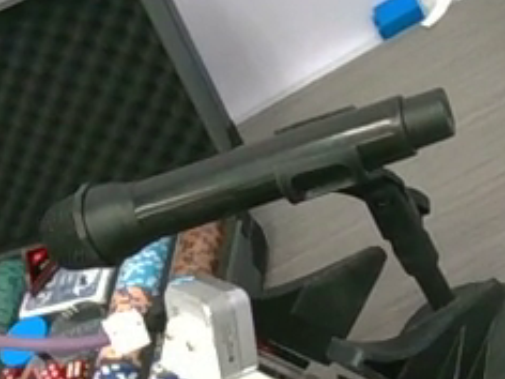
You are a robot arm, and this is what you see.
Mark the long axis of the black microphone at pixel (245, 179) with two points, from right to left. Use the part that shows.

(452, 114) and (43, 243)

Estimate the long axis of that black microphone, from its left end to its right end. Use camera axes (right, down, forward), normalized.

x=0.91, y=-0.28, z=-0.31

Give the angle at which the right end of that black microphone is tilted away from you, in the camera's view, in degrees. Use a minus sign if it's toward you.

-19

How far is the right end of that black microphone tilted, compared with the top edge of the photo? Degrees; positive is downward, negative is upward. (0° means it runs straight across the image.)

-18

